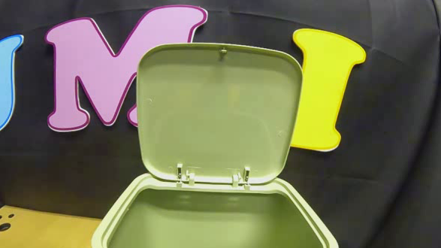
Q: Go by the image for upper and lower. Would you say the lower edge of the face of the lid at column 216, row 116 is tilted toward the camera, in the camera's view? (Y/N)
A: N
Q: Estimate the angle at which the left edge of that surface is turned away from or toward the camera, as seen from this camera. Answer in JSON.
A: {"direction": "toward", "degrees": 1}
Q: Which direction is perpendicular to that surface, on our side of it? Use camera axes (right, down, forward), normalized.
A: [0.03, 0.29, -0.96]
